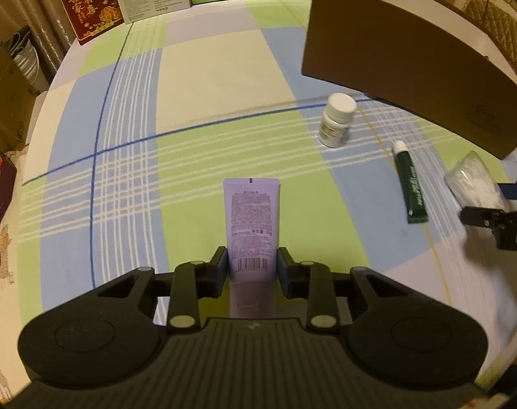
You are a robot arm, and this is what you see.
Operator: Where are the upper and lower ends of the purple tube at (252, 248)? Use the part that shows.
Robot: (252, 178) and (251, 318)
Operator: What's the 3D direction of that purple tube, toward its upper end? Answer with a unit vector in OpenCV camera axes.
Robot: [0.01, -1.00, -0.05]
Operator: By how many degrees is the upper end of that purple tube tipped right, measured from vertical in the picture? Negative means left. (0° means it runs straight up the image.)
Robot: 0
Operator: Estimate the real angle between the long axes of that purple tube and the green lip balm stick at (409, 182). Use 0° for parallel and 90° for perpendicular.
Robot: 23 degrees
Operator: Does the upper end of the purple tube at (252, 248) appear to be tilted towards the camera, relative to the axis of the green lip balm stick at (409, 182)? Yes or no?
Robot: yes
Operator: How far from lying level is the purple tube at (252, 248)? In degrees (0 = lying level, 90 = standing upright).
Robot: 24 degrees
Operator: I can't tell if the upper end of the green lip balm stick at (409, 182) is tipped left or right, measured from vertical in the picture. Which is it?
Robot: left
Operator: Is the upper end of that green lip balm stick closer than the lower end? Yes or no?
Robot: no
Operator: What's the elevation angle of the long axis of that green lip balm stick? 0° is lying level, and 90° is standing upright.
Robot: 1 degree
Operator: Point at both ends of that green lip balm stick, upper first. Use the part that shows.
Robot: (397, 140) and (419, 224)
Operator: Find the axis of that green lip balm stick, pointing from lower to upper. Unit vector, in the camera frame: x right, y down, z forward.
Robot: [-0.02, -0.94, 0.35]
